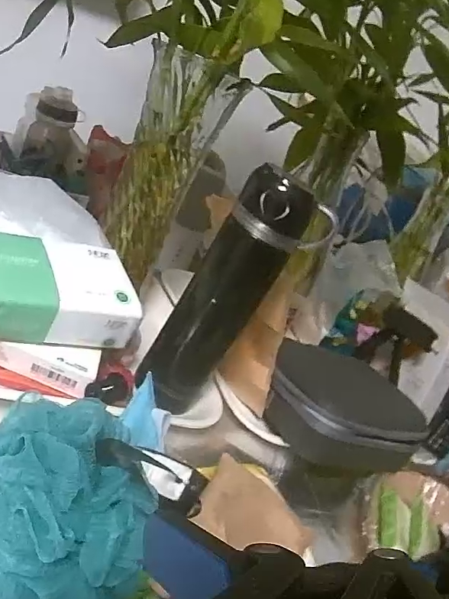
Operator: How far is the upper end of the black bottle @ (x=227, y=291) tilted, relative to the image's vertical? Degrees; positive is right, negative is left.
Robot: 32
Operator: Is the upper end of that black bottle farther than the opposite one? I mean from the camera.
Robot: no
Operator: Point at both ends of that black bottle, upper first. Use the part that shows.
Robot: (x=293, y=178) and (x=153, y=402)
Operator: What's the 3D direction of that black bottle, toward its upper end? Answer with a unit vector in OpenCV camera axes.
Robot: (0.52, -0.78, -0.36)
